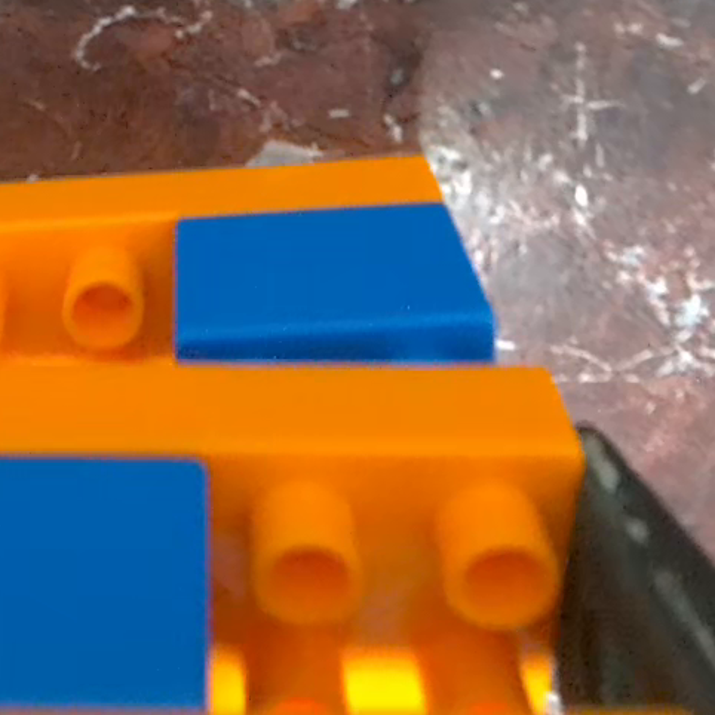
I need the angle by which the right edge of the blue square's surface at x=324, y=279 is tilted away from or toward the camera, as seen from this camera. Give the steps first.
Normal (right, down, forward): (0.05, -0.64, -0.76)
Result: away by 2 degrees
